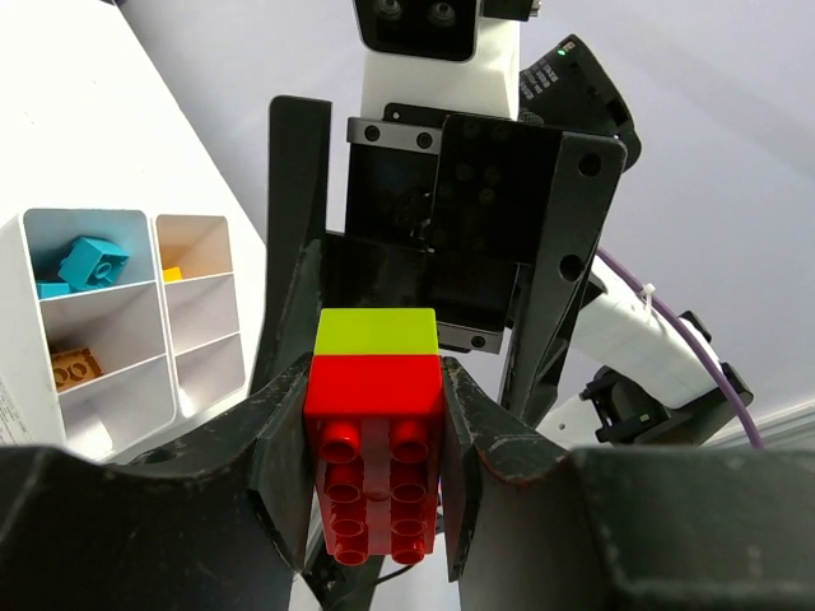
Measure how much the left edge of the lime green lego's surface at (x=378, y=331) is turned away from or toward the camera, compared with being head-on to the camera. Away from the camera by 3 deg
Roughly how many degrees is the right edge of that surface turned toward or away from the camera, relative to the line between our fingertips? 0 deg
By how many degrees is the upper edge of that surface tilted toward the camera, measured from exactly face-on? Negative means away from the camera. -52
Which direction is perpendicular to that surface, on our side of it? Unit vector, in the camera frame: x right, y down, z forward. [0.00, -0.81, -0.58]
